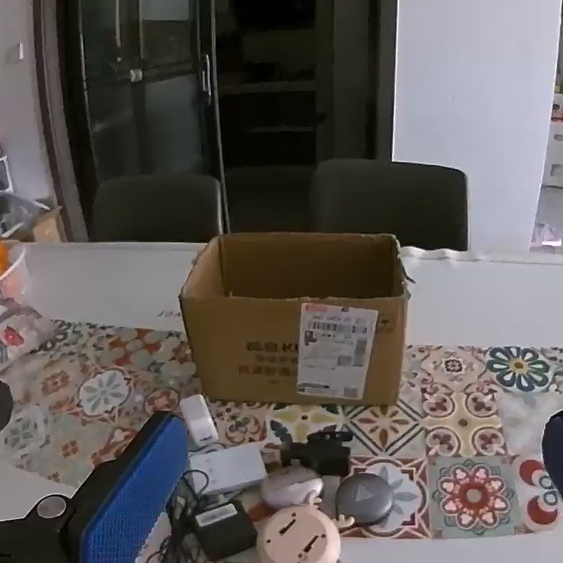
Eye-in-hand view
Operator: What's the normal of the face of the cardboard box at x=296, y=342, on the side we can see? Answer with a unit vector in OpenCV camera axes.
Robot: (-0.17, 0.52, -0.83)
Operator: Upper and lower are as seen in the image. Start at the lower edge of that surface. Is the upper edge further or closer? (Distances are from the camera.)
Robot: closer
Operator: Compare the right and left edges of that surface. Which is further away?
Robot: the left edge
